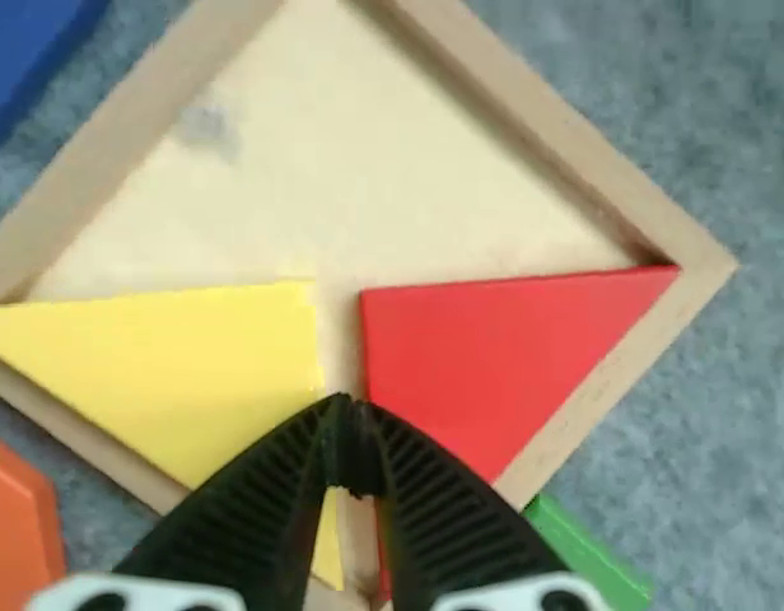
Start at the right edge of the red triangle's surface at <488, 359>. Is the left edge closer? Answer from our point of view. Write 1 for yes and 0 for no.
1
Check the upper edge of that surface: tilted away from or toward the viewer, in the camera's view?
Toward.
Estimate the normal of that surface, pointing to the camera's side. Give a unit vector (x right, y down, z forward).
[0.08, 0.12, -0.99]
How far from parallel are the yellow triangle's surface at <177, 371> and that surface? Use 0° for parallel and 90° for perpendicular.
2°.
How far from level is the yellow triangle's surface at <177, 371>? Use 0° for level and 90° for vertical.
2°.
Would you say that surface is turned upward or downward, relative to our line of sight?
Down.
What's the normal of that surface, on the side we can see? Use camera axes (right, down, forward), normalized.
[0.12, 0.13, -0.98]
